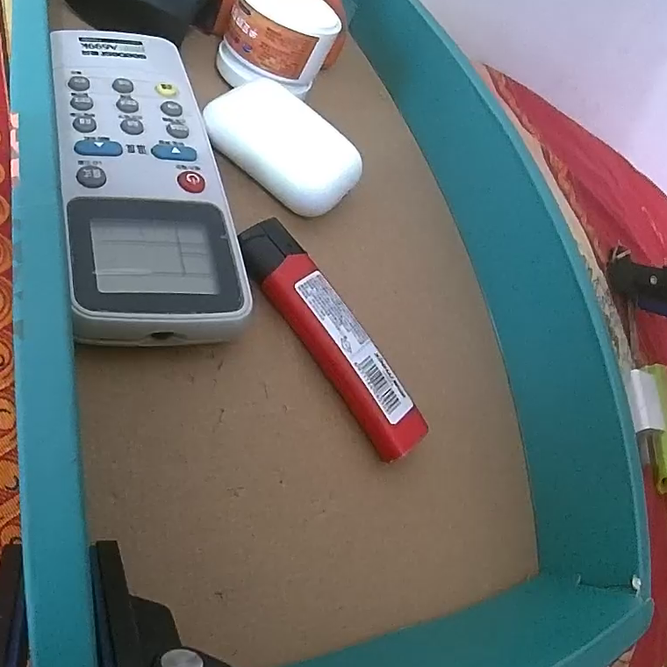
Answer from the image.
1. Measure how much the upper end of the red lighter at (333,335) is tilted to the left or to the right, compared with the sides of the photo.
Left by 35 deg.
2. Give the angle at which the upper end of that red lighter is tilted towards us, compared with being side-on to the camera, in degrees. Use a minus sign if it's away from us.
-3
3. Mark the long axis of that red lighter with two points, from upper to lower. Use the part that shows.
(248,226) and (408,452)
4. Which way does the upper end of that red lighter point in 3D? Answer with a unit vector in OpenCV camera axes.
(-0.59, -0.80, 0.05)
